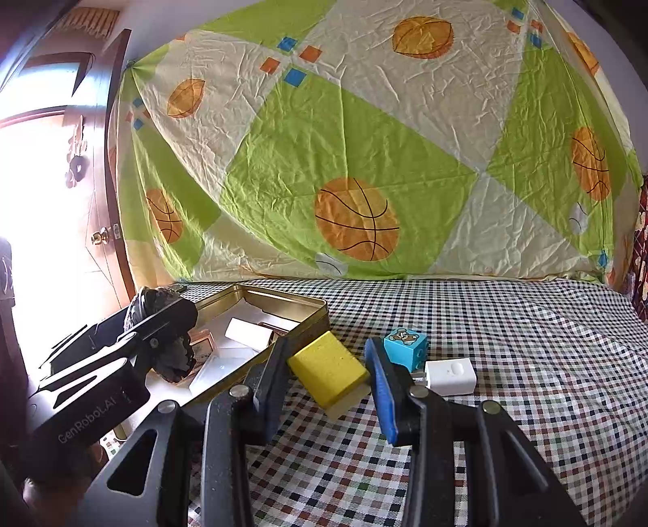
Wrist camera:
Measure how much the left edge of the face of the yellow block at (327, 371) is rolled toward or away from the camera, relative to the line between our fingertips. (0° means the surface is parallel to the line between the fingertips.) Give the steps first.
Normal (right, down, forward): (-0.16, -0.71, -0.69)
Line between the fingertips: (1.00, 0.00, -0.01)
Result: 9° away from the camera.

